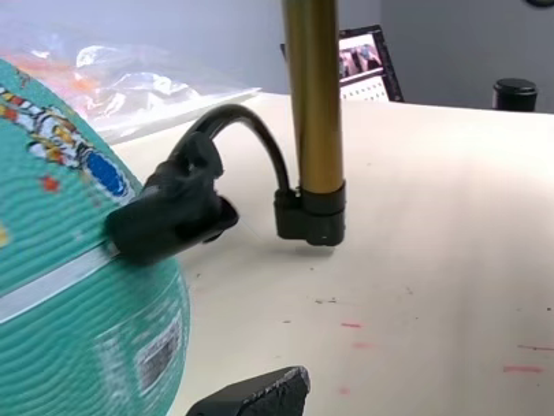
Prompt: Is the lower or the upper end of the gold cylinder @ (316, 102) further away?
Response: The lower end

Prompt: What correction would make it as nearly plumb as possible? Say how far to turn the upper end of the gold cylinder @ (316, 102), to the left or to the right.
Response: Turn it 2 deg to the right

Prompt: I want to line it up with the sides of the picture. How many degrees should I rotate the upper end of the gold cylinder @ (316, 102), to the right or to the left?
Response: Turn it 5 deg to the right

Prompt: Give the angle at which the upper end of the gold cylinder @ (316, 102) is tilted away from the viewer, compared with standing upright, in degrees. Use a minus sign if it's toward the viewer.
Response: -3

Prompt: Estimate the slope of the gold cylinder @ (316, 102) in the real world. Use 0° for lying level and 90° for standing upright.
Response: 86 deg

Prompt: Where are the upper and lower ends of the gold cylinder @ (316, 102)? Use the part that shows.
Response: (307, 0) and (324, 193)

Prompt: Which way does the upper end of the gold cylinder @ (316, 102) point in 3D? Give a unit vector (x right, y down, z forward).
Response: [-0.11, -0.89, -0.45]

